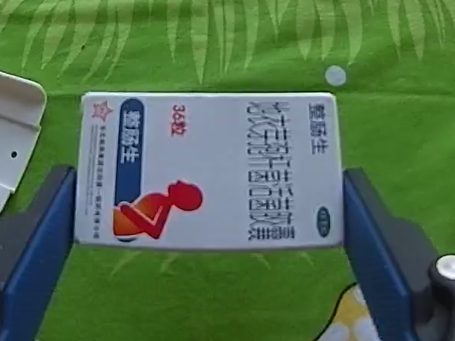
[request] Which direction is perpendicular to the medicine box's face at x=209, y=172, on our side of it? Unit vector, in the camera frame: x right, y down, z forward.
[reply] (0.04, -0.19, -0.98)
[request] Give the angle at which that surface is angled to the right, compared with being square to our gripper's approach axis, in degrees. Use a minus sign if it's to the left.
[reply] 0
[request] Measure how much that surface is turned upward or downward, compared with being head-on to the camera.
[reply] 11° upward
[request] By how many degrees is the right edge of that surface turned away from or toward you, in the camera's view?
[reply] 0°
